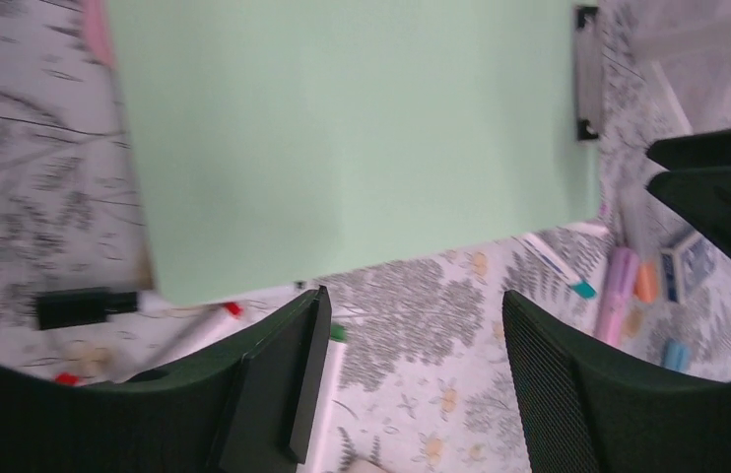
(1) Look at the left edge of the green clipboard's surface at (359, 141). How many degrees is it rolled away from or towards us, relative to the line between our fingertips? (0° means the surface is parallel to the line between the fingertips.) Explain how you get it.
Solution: Normal (right, down, forward): (0.46, 0.11, -0.88)
Line between the fingertips: (0.99, 0.00, -0.13)
Result: towards by 34 degrees
